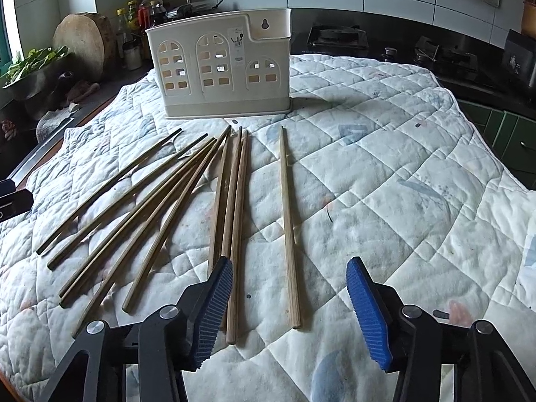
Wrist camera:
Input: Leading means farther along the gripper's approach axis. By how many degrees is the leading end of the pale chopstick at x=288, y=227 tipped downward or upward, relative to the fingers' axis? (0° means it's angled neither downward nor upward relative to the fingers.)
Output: 30° upward
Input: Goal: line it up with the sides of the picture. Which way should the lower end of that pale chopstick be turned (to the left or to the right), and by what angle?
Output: turn it 4° to the left
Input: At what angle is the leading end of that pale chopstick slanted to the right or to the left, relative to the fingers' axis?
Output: 4° to the left
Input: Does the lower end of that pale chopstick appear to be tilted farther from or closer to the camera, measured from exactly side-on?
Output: closer to the camera
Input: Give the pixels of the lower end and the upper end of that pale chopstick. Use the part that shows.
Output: x=296, y=328 and x=280, y=126
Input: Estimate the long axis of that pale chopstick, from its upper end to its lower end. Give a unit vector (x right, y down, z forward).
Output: (0.00, 0.71, -0.71)
